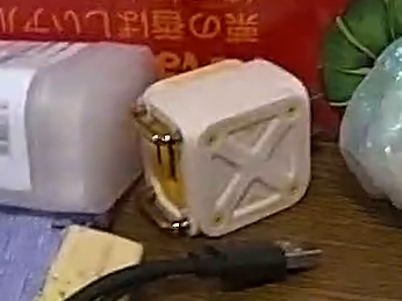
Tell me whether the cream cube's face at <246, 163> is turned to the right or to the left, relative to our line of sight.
right

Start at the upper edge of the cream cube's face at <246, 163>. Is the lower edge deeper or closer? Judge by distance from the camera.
deeper

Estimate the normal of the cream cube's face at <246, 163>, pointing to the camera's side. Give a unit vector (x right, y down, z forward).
[0.48, 0.40, -0.78]

